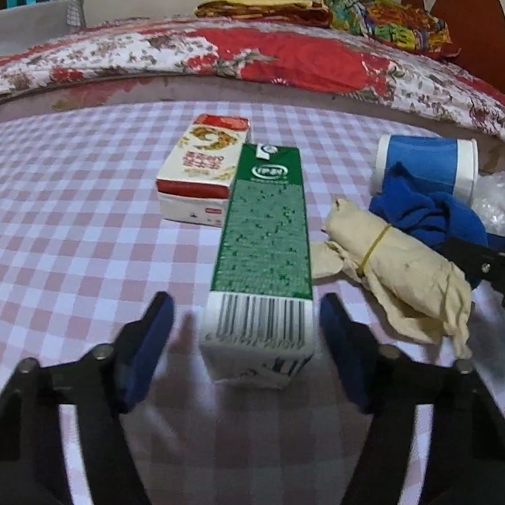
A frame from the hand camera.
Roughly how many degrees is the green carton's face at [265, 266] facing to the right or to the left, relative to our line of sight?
7 degrees right
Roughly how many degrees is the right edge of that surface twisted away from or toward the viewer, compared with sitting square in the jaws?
1 degree away
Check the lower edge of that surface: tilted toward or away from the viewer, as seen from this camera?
toward
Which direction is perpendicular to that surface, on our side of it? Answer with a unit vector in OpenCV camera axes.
x=0.06, y=-0.64, z=-0.77
